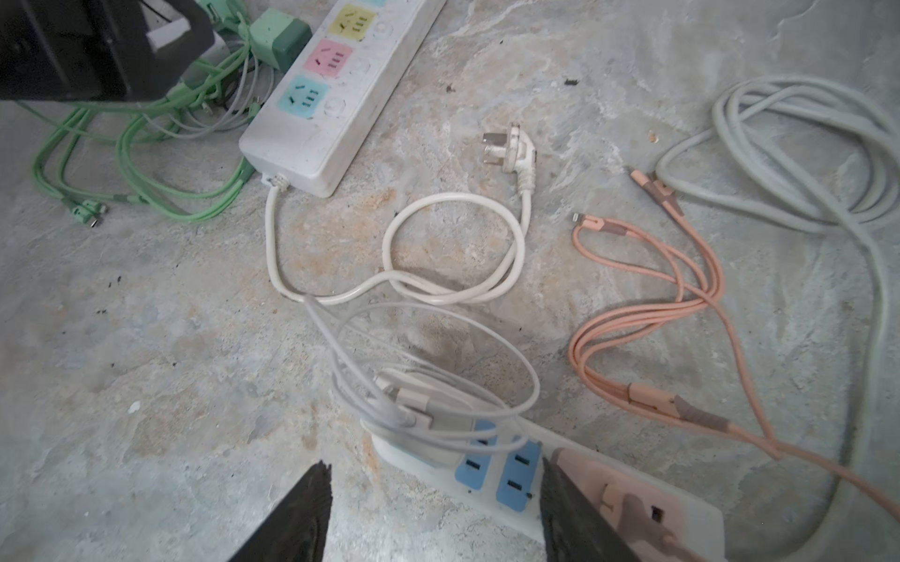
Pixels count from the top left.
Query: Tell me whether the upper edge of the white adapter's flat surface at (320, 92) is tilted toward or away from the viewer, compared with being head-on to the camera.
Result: away
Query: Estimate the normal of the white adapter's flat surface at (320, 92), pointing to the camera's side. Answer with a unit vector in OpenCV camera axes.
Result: x=-0.03, y=-0.35, z=-0.93
